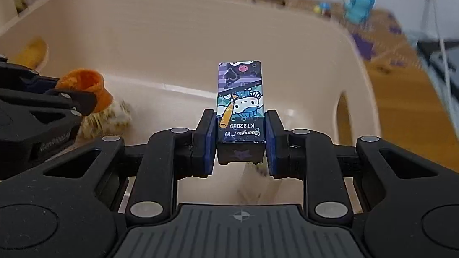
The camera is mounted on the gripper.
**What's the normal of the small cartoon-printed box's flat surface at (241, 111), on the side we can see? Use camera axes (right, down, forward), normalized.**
[-0.06, -0.65, -0.76]

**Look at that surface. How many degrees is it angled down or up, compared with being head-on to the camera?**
44° up

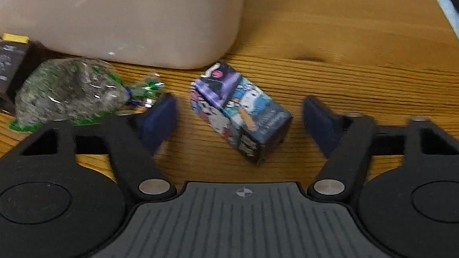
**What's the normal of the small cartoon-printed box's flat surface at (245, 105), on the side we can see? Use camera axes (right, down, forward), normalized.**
[0.03, -0.42, -0.90]

